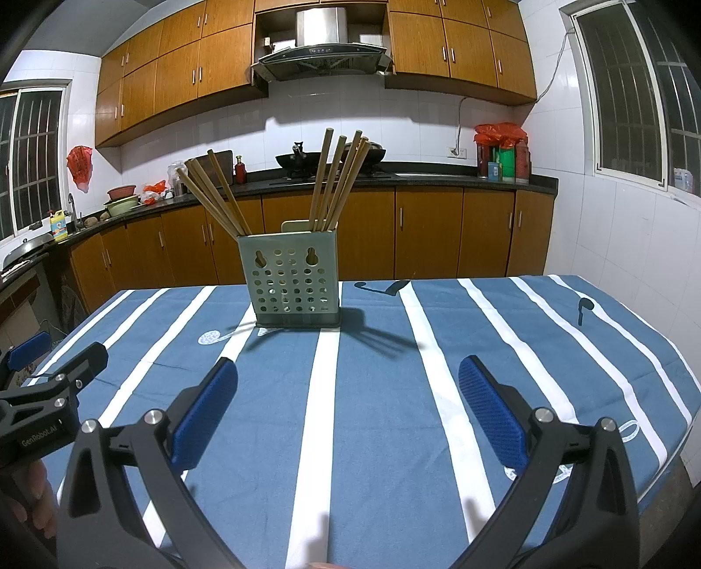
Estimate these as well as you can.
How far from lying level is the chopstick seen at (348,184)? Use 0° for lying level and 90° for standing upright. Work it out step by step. Ends: upper (368,138); lower (329,230)
Axis, lower to upper (right, down, forward): (0.35, -0.65, -0.68)
Up: (-0.03, -0.90, -0.43)
Result: 60°
